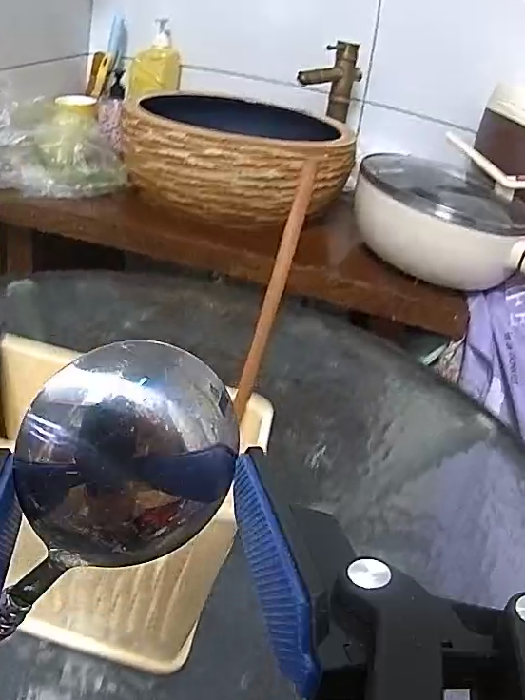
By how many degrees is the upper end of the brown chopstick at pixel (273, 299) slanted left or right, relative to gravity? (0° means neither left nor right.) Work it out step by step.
Ends: upper (312, 159); lower (228, 438)
Axis, lower to upper (right, down, forward): (0.30, -0.95, -0.10)
Up: (0.20, -0.82, -0.54)
Result: Right by 4 deg
